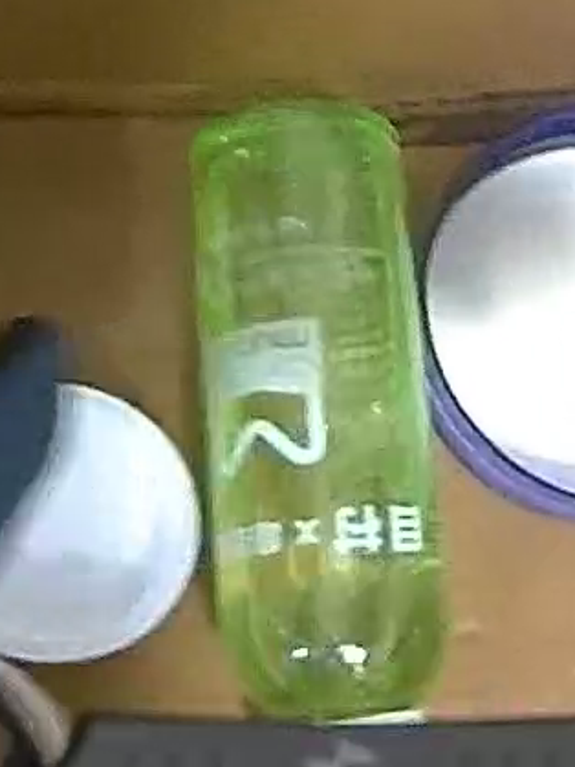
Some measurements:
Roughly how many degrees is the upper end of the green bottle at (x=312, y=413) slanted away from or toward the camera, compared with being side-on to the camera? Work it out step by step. Ends: upper (x=287, y=100); lower (x=340, y=723)
Axis, lower to upper (right, down, forward): [-0.08, -0.98, 0.19]
Result: 10 degrees away.
